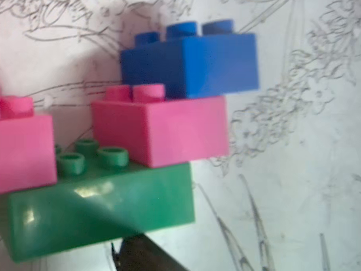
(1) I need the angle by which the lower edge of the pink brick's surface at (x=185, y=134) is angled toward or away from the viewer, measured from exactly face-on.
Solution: 9° away
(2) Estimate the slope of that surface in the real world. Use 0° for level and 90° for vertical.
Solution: 2°
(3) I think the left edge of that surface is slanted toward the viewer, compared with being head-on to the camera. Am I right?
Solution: yes
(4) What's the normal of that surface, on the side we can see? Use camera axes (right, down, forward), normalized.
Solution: [0.71, 0.11, -0.69]
